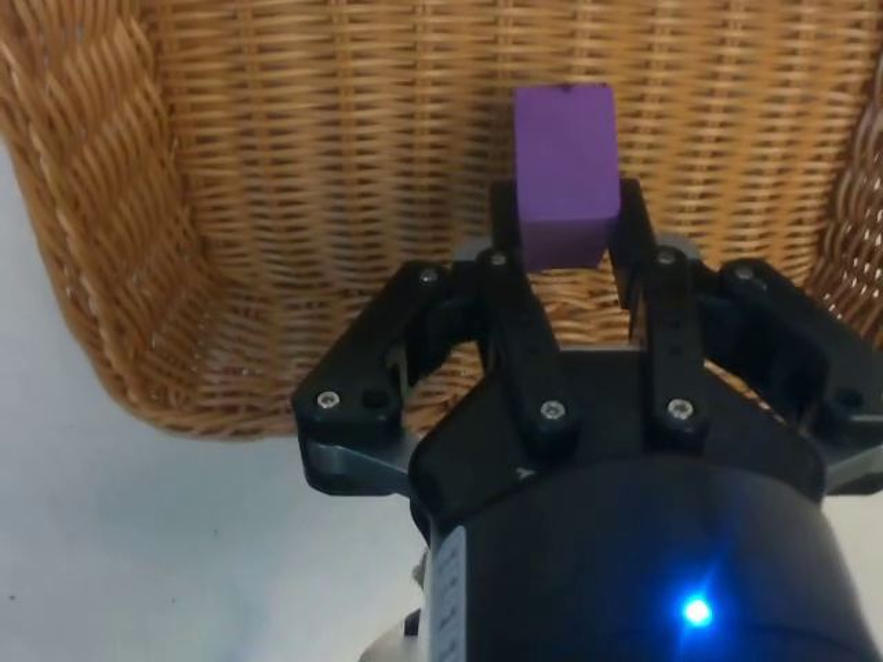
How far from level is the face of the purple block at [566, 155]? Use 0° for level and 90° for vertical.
61 deg
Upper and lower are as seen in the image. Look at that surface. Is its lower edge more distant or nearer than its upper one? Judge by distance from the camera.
nearer
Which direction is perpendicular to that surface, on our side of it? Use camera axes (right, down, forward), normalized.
x=-0.06, y=-0.36, z=-0.93
